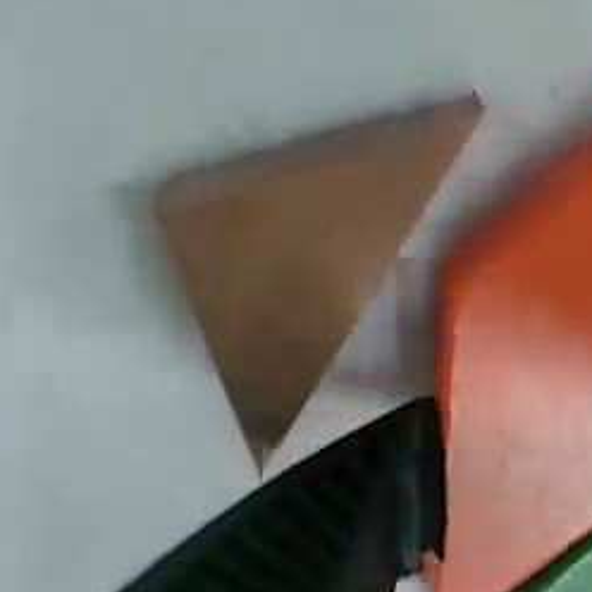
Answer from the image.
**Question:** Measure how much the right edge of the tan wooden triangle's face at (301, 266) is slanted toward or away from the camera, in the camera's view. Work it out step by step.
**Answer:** Normal (right, down, forward): [-0.02, 0.46, -0.89]
Result: 1° toward the camera

